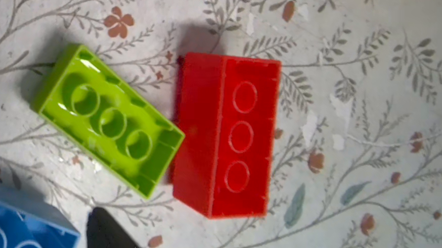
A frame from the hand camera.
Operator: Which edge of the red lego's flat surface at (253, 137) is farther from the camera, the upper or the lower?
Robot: the lower edge
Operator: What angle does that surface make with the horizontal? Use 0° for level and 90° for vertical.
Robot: 3°
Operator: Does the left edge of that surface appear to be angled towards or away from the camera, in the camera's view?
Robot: towards the camera
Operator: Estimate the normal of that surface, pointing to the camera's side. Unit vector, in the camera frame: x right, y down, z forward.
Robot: (0.73, 0.21, -0.66)
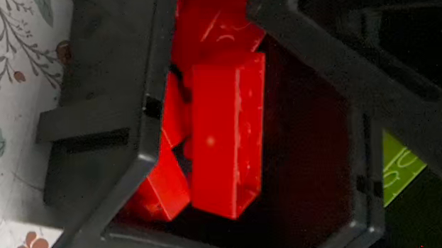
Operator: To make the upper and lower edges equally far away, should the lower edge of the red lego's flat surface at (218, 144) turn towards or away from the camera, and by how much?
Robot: turn it 8° towards the camera
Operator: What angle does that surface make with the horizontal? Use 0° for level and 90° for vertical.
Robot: 66°
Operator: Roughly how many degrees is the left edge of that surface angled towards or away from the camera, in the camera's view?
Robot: 16° away from the camera
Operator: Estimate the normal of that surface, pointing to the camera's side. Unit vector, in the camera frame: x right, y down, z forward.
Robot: (-0.26, 0.10, -0.96)
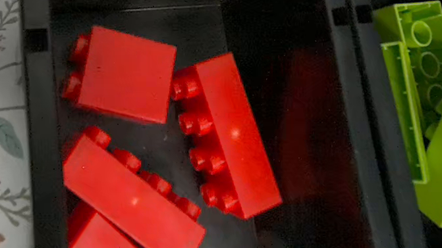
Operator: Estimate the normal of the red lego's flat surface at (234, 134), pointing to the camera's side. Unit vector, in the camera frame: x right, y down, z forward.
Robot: (0.43, -0.01, -0.90)
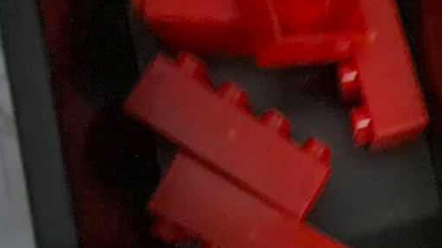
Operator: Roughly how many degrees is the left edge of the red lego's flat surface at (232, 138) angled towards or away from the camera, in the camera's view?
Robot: 8° away from the camera
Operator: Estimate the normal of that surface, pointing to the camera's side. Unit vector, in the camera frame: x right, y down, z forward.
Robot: (-0.15, -0.16, -0.98)
